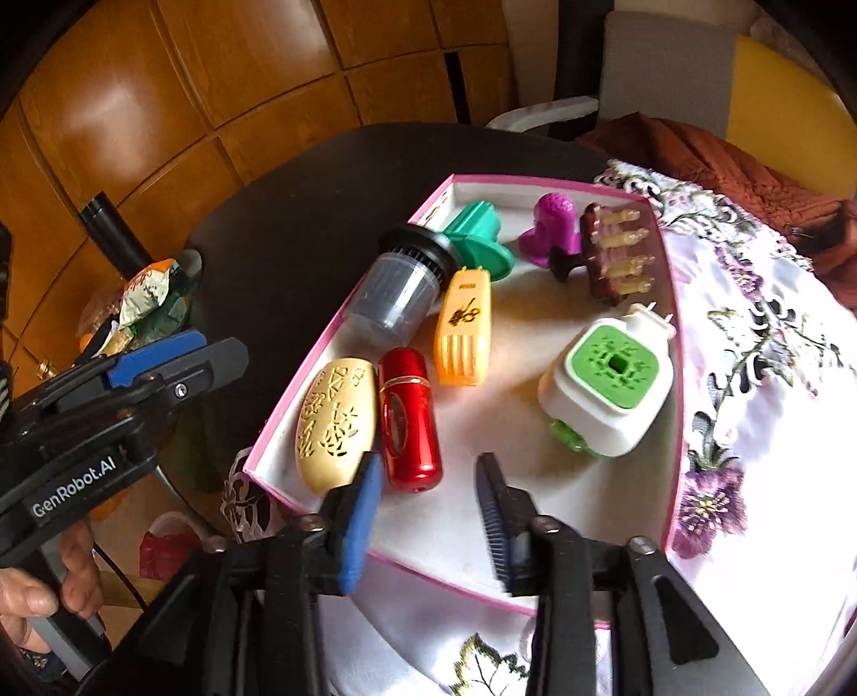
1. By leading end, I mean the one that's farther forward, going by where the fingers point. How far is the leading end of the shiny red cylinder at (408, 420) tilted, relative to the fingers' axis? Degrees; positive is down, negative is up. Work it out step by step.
Ends: upper (400, 347); lower (416, 492)
Axis, lower to upper (right, down, forward): (-0.13, -0.81, 0.58)
Fingers: (-0.01, -0.18, 0.98)
Result: -44
